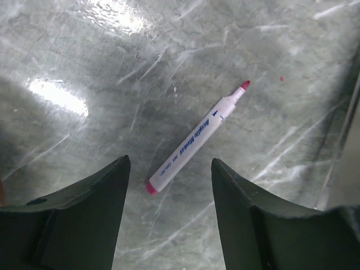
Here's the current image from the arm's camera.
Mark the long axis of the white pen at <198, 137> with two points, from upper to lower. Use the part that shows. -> <248, 80> and <148, 192>
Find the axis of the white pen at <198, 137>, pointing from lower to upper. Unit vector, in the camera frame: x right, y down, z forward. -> [0.65, -0.74, -0.17]
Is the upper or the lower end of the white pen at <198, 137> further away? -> the lower end
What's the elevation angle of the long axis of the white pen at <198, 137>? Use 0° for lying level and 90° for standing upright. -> 3°
